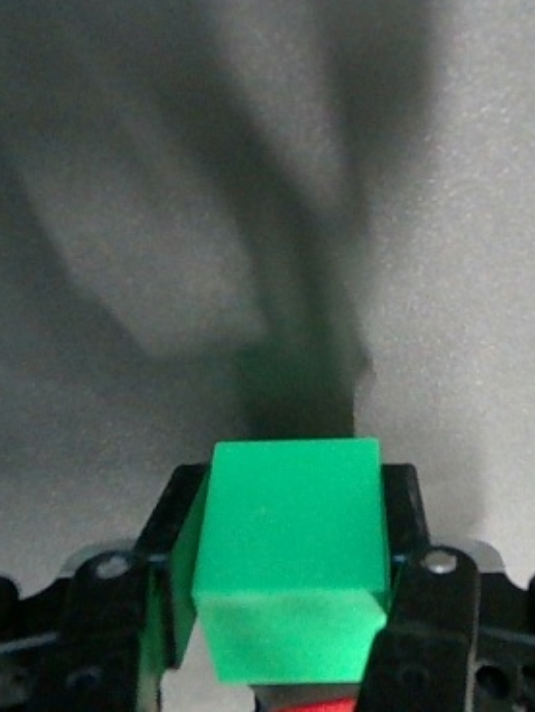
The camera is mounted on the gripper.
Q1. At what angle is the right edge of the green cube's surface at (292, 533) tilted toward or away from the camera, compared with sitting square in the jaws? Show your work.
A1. Normal (right, down, forward): x=-0.14, y=-0.66, z=-0.74
Line between the fingertips: x=0.99, y=-0.01, z=-0.11
Result: toward by 3 deg

